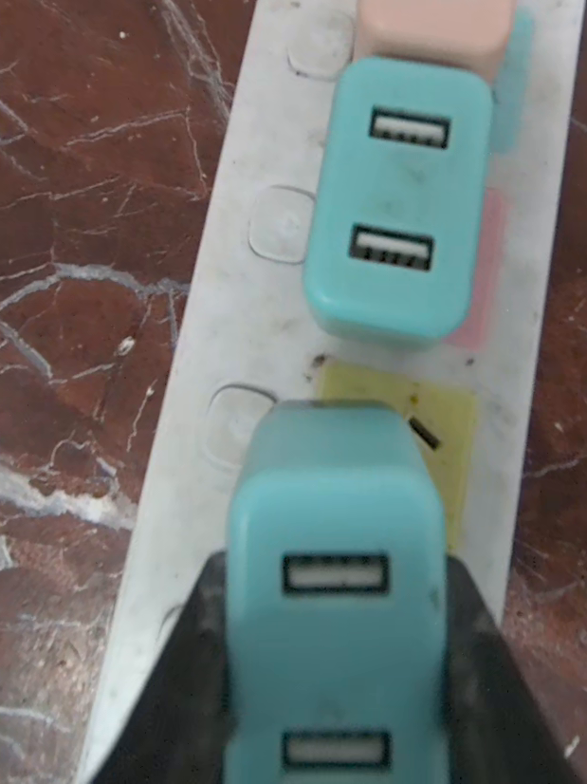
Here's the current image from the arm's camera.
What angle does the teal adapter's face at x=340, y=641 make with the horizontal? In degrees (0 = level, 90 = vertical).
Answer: 5°
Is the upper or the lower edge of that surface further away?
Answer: lower
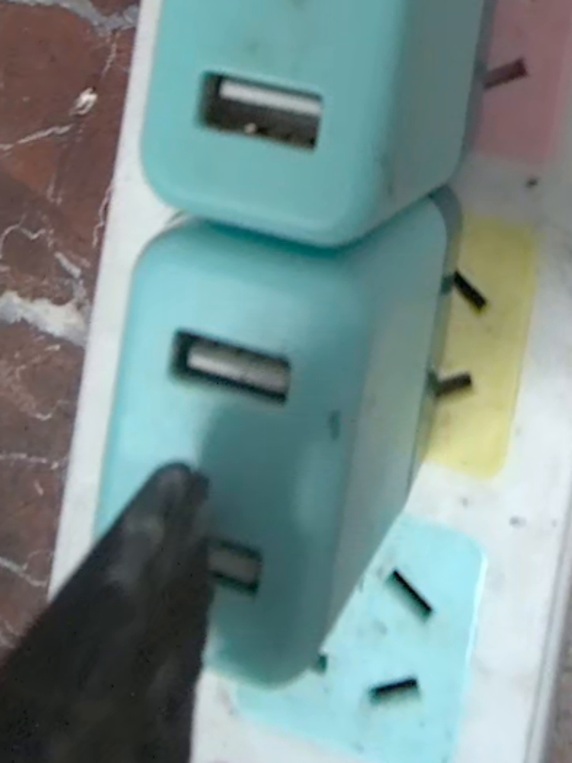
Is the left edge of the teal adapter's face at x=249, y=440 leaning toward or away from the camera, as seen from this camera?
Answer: away
